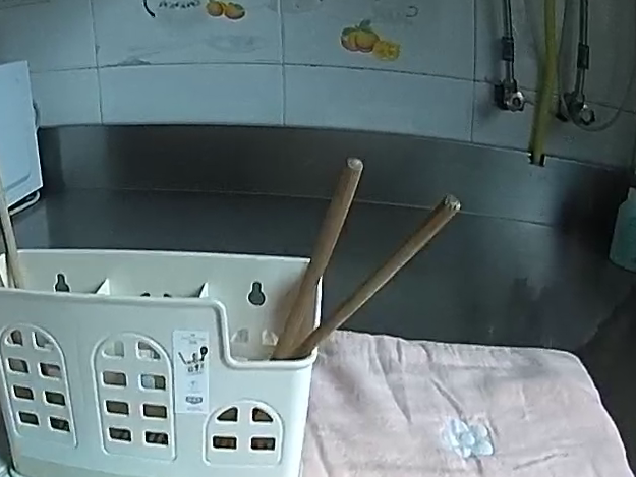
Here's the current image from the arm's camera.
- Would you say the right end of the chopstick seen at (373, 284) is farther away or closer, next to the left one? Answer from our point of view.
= closer
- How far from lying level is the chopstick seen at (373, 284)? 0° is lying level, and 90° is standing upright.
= 54 degrees
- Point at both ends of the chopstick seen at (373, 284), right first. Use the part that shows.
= (458, 200) and (284, 366)
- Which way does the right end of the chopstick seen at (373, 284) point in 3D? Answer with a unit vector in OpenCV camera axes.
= x=0.56, y=-0.63, z=-0.54
